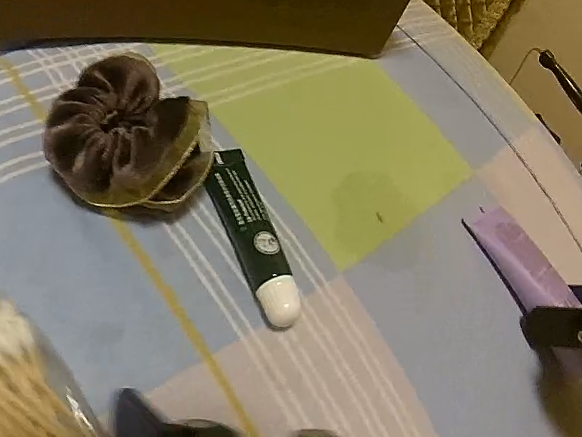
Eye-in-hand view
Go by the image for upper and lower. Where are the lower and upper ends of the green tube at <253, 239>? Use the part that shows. <288, 327> and <214, 152>
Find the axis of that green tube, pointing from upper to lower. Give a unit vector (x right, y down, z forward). [0.39, 0.78, -0.49]
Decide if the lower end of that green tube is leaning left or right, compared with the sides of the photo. right
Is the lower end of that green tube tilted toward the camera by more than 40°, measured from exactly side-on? no
